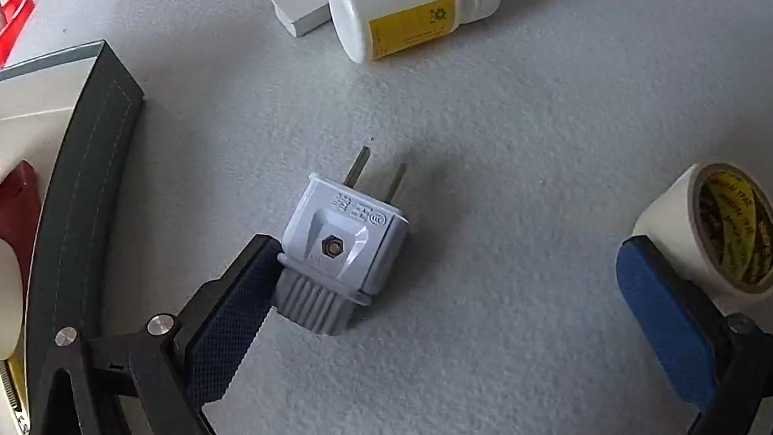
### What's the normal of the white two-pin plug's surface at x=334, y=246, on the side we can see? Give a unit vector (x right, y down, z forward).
(-0.18, -0.21, -0.96)

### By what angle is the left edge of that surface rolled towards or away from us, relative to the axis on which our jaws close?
3° away.

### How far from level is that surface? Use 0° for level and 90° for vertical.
9°.

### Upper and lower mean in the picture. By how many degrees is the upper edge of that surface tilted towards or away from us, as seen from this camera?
8° away.

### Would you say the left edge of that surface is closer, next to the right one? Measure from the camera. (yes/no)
No.

